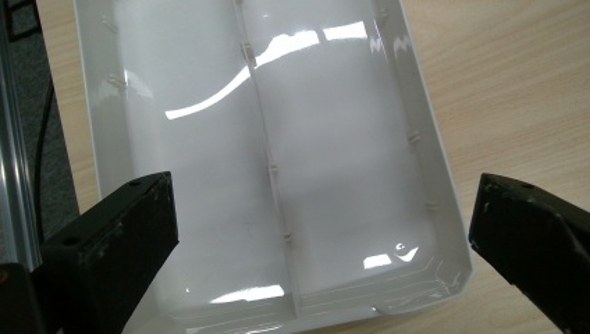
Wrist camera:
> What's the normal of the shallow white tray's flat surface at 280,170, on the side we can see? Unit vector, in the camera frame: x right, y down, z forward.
[-0.06, -0.11, -0.99]
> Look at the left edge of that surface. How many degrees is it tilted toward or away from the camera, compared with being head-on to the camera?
6 deg away
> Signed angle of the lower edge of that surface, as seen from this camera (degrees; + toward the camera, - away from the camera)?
6
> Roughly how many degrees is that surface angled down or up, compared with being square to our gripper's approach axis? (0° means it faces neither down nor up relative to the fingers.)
24 deg up
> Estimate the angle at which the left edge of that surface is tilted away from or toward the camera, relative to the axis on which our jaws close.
4 deg away
